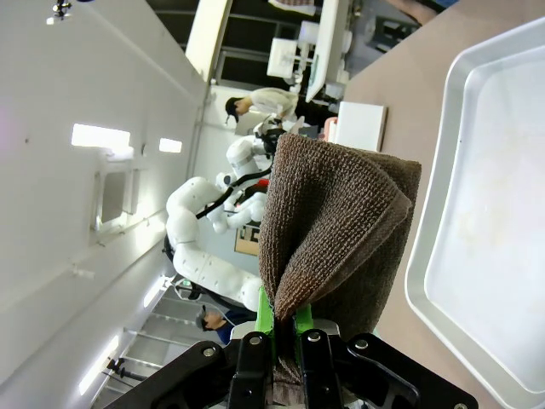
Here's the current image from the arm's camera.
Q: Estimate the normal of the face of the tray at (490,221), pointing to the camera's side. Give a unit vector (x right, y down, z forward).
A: [-0.98, -0.17, -0.08]
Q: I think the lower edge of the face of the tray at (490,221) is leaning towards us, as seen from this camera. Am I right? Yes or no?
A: yes
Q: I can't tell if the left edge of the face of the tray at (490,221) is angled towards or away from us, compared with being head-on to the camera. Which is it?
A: away
